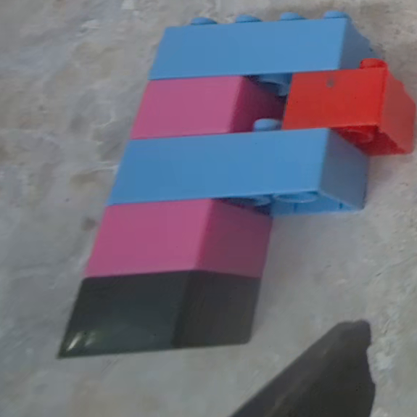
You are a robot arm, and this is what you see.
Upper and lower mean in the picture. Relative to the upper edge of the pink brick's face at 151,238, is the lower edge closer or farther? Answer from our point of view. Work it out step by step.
Normal (right, down, forward): x=-0.60, y=-0.22, z=-0.77
Result: closer
